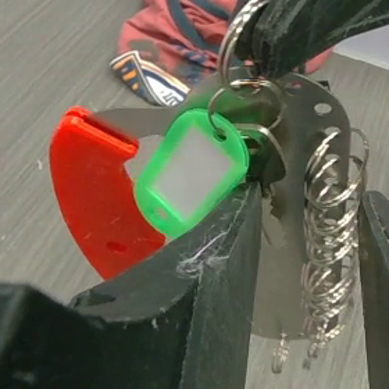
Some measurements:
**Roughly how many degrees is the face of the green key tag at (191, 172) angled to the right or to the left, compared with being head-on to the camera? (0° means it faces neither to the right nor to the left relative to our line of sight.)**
27 degrees left.

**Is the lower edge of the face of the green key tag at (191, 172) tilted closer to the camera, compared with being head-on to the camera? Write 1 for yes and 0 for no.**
0

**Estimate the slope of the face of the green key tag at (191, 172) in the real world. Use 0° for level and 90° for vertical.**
68 degrees.

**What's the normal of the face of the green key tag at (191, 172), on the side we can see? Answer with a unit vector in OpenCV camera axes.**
(-0.40, 0.48, -0.78)

